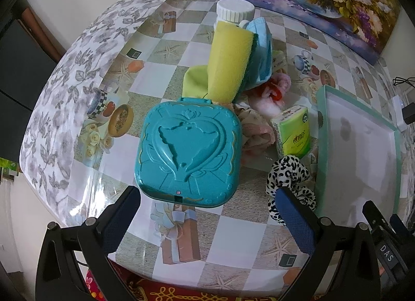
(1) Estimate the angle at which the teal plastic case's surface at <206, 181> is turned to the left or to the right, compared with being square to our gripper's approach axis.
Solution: 4° to the left
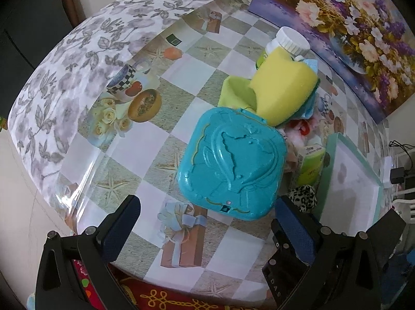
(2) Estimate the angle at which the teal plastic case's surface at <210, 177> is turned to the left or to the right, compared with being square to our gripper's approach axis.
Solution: 6° to the right
